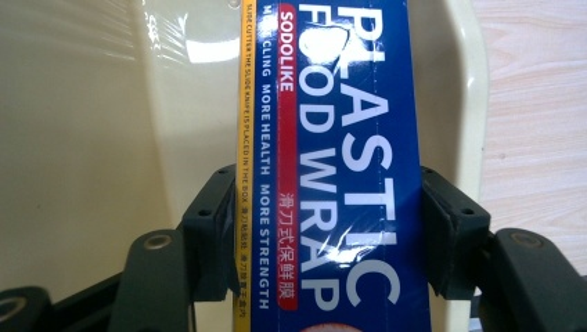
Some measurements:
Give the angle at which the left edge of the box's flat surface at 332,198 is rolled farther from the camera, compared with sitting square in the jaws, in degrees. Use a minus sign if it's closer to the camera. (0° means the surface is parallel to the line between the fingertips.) -4
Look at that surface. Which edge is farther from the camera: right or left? Right.
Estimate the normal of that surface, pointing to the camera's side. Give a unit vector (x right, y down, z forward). (0.07, -0.10, -0.99)
